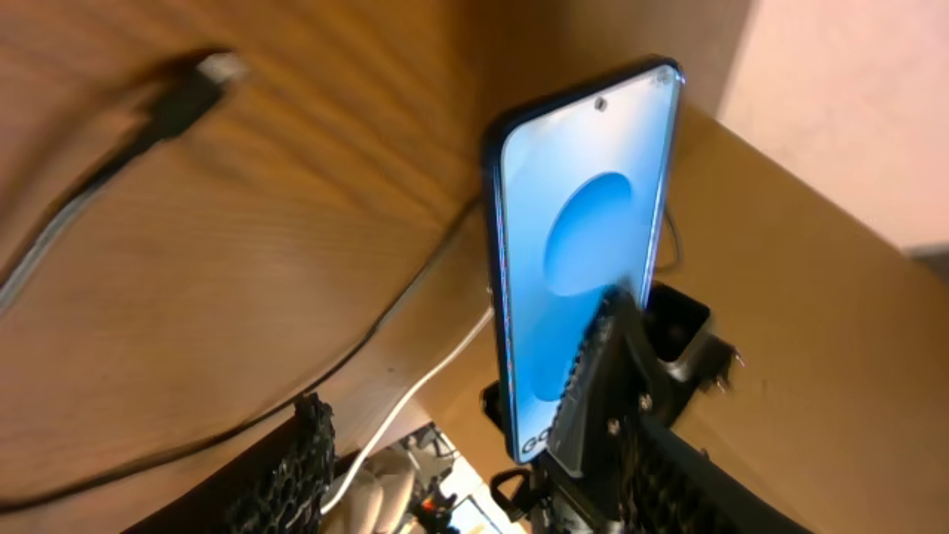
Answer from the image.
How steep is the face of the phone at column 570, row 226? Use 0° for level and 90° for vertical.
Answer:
24 degrees.
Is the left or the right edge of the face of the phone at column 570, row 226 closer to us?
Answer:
Left.
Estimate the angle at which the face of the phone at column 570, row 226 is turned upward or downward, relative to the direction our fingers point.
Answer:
Down by 10 degrees.
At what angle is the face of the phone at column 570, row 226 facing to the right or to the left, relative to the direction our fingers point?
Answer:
Right by 38 degrees.
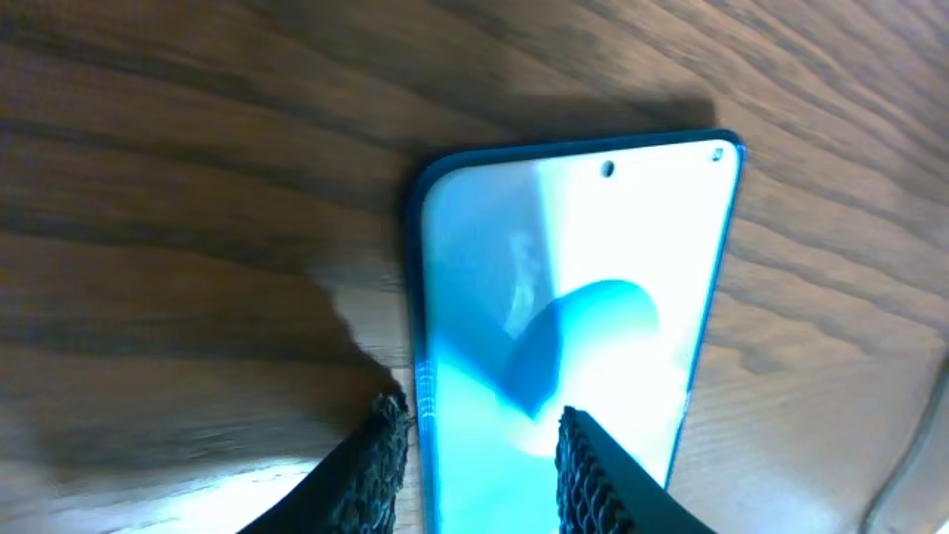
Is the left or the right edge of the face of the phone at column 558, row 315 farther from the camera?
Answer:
Right.
